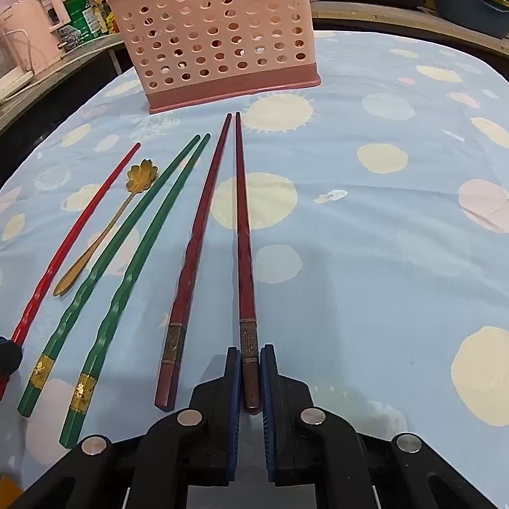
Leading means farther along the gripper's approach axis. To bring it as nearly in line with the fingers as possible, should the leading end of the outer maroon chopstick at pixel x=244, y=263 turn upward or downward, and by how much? turn it down by 41 degrees
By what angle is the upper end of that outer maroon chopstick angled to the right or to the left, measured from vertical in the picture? left by 3 degrees
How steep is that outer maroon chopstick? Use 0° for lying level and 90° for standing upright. 1 degree
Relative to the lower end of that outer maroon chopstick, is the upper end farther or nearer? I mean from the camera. farther
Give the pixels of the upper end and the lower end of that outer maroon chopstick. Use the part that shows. x=237, y=112 and x=253, y=413
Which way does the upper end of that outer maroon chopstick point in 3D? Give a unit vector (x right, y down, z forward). x=-0.06, y=-0.77, z=0.63
